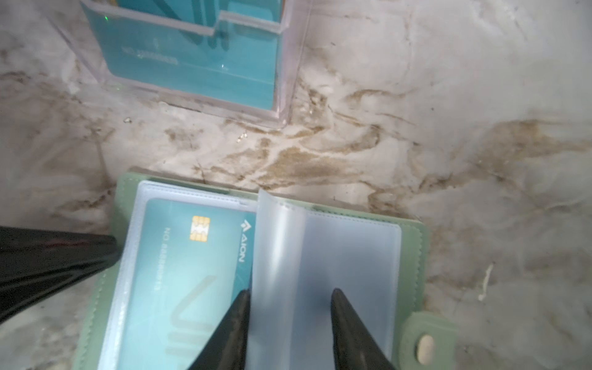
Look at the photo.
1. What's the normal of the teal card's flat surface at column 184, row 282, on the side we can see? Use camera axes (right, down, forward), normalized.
(-0.01, -0.09, -1.00)
